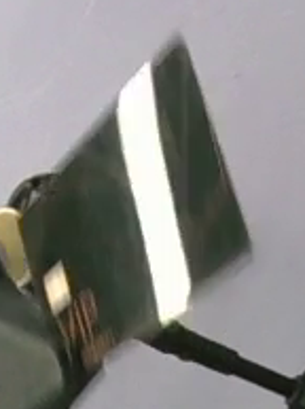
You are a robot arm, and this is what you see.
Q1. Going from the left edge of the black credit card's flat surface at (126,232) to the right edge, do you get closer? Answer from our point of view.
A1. Yep.

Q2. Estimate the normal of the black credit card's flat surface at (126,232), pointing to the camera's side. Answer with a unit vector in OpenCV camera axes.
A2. x=-0.78, y=0.02, z=-0.62

